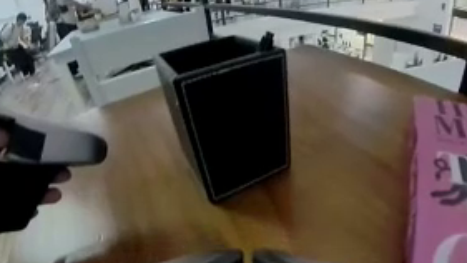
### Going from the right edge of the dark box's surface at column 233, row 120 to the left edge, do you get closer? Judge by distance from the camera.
Yep.

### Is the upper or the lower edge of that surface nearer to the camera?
The upper edge.

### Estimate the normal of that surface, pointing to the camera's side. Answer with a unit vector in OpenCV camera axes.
[0.42, 0.44, -0.79]

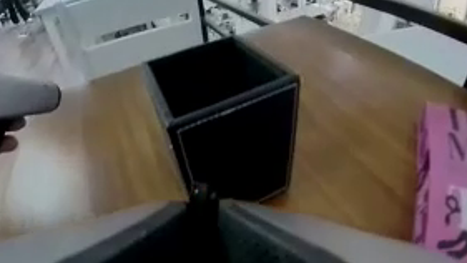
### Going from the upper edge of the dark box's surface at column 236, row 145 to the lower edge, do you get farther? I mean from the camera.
Yep.

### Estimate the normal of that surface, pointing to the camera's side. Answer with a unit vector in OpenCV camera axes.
[0.46, 0.59, -0.66]

